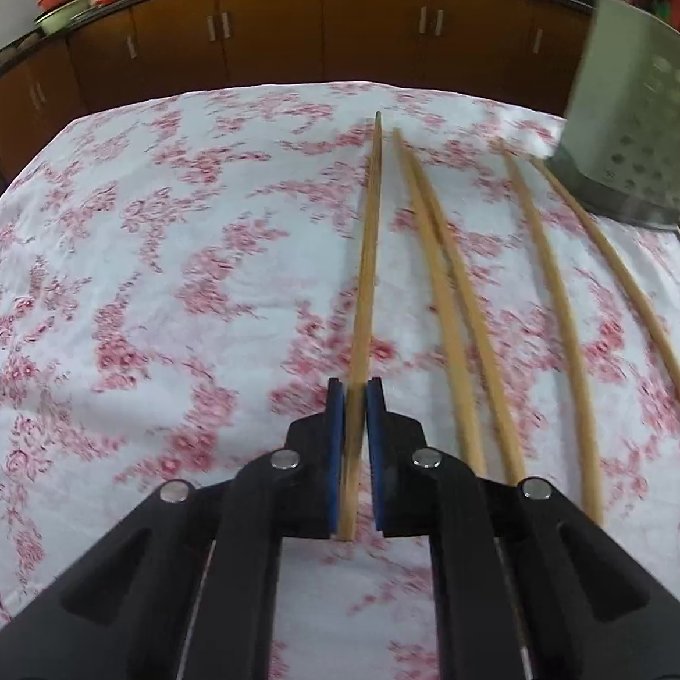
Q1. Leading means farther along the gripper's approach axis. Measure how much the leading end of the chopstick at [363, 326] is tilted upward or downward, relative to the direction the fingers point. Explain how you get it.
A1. Ends: upper [378, 111]; lower [345, 540]
Axis, lower to upper (right, down, forward): [0.10, -0.87, 0.48]
Fingers: [0.03, -0.36, 0.93]
Result: up by 40°

